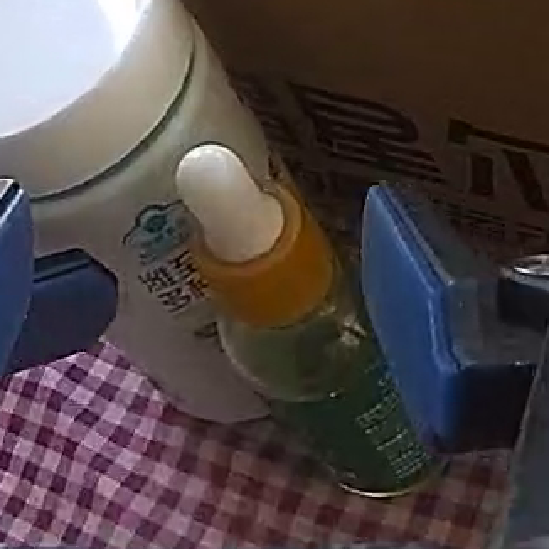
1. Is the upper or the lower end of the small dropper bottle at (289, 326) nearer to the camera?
the upper end
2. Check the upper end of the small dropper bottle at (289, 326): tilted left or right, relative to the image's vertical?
left
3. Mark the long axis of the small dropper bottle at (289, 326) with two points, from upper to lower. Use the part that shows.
(193, 148) and (386, 502)
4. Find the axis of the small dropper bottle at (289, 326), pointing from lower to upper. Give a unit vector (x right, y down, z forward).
(-0.37, -0.71, -0.60)
